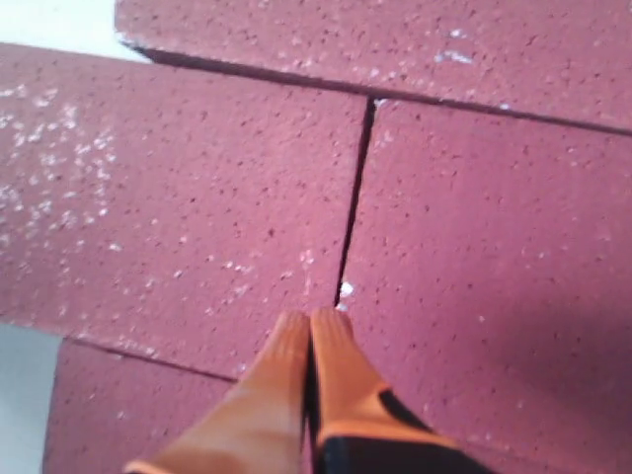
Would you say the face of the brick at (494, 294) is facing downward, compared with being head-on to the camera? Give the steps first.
Normal (right, down, forward): [-0.16, 0.09, -0.98]
Result: yes
